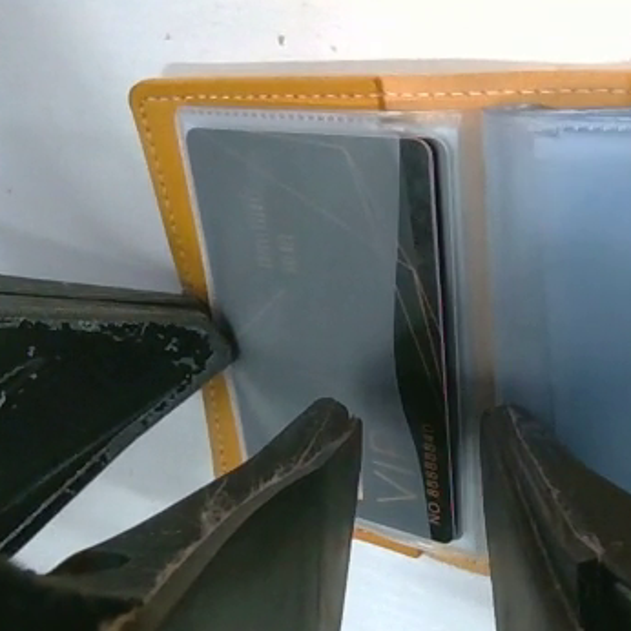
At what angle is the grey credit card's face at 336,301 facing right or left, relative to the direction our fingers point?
Left by 30 deg
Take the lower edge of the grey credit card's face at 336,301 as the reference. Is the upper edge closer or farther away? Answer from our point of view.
Closer
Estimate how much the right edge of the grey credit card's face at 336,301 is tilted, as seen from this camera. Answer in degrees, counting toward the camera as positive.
37
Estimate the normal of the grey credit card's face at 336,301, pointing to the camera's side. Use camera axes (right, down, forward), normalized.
(-0.58, 0.35, -0.73)
